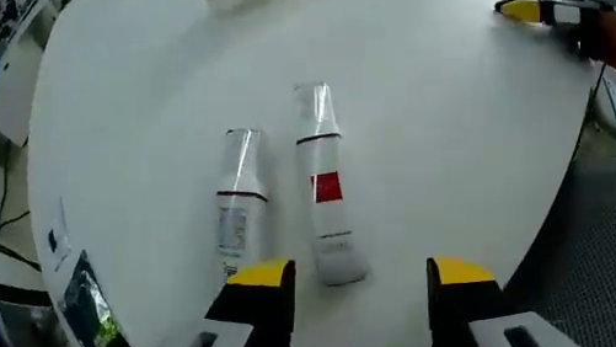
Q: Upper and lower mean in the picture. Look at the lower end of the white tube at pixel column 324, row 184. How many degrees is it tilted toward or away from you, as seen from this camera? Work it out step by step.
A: Ends: lower column 339, row 284; upper column 312, row 83
Axis, upper to lower (right, down, forward): x=0.10, y=0.93, z=-0.34
Result: 20° toward.
